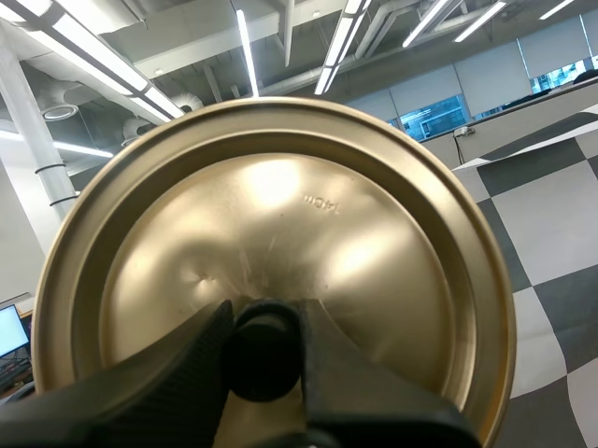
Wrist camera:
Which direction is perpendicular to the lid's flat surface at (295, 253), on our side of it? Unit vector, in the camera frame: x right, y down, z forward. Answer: [-0.06, -0.09, -0.99]
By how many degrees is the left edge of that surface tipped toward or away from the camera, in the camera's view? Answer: 4 degrees away
